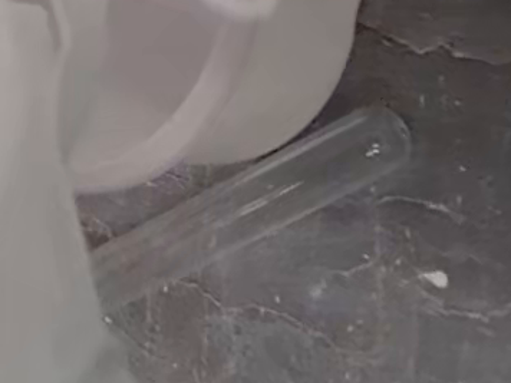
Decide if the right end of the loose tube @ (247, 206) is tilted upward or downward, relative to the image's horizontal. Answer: up
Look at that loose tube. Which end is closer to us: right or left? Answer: right
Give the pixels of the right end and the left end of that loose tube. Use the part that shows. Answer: (407, 124) and (95, 283)
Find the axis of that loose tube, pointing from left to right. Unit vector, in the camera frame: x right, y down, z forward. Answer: [0.76, -0.41, -0.50]
